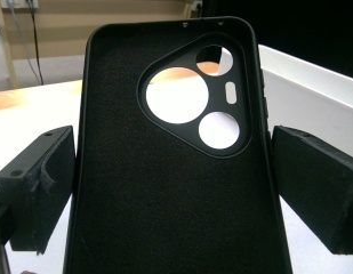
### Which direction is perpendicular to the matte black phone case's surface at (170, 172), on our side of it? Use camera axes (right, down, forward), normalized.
(0.05, -0.26, -0.97)

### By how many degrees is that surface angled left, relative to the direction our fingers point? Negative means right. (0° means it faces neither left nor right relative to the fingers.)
5

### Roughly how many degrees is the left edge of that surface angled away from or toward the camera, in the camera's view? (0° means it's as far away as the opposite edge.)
Toward by 1°.

